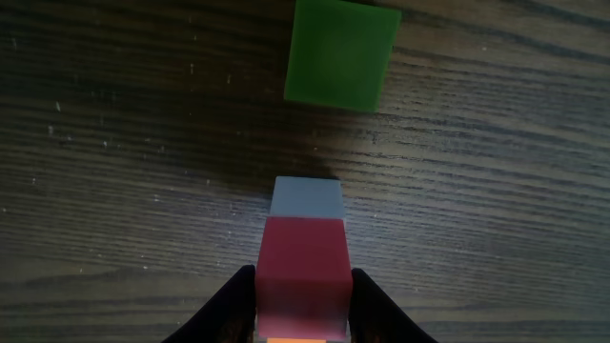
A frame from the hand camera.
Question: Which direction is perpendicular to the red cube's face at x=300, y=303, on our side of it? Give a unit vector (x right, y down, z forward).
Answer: [-0.02, 0.28, -0.96]

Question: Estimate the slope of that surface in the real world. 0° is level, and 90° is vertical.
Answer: 11 degrees

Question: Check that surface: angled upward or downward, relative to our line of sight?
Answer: Down

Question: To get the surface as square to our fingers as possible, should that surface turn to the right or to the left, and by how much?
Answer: Turn it left by 2 degrees

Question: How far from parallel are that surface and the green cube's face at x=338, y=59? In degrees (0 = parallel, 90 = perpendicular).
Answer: 10 degrees

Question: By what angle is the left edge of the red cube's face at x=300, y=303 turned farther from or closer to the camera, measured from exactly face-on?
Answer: Farther by 2 degrees

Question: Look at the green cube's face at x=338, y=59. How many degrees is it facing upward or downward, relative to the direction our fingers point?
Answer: 0 degrees

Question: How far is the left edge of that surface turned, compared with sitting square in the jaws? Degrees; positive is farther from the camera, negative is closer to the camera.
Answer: -3

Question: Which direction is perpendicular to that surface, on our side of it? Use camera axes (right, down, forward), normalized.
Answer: [0.01, 0.45, -0.89]

